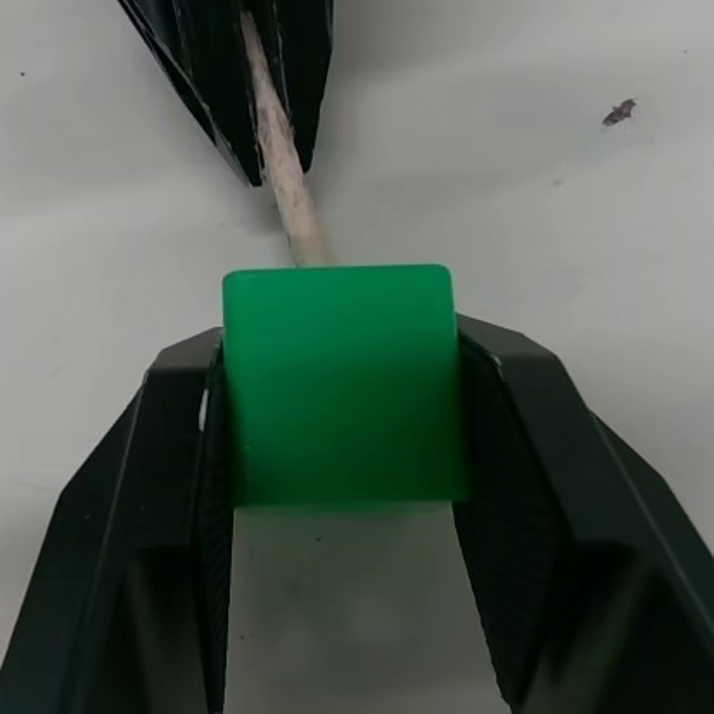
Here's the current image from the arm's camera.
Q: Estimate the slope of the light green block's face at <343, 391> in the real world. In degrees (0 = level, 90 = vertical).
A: 3°
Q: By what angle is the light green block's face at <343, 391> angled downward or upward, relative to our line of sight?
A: up by 7°
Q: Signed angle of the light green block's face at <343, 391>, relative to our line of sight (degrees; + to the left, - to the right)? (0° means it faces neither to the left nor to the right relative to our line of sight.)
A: -4
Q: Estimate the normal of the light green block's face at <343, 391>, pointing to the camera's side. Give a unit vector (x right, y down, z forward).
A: x=0.08, y=-0.17, z=-0.98
